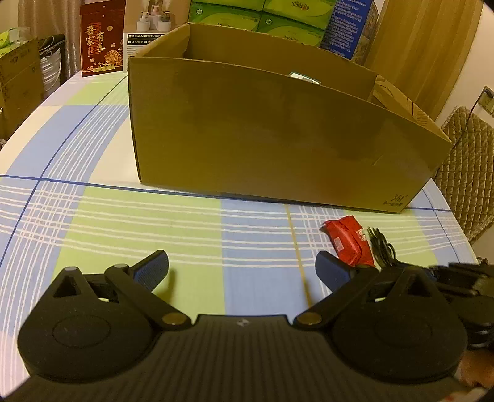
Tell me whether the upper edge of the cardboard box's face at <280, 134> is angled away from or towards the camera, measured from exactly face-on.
Towards the camera.
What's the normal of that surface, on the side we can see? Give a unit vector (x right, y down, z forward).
(0.03, 0.77, -0.63)
